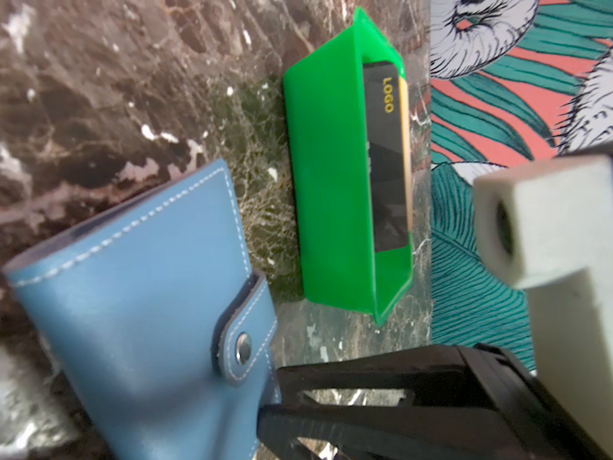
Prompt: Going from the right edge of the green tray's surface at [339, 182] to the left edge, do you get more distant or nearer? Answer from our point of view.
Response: more distant

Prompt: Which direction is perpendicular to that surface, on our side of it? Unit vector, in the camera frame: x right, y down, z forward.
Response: [-0.60, 0.14, -0.79]

